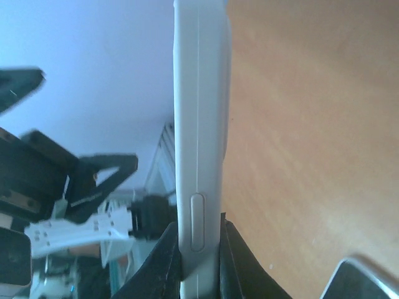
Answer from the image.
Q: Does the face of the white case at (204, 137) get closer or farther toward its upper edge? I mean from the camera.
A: Closer
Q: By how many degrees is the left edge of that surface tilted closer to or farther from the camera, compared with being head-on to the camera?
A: 5 deg closer to the camera
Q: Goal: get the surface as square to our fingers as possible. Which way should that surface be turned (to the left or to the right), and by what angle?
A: Turn it 4 deg to the left
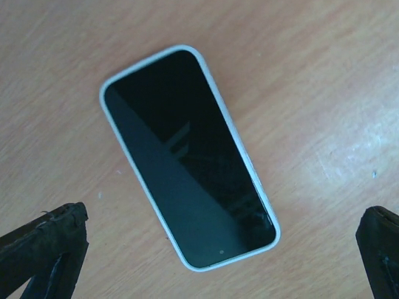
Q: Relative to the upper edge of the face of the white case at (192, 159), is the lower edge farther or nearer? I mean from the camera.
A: Farther
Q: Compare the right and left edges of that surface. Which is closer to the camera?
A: The right edge
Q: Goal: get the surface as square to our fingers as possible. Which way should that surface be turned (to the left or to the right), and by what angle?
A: Turn it 5 deg to the right
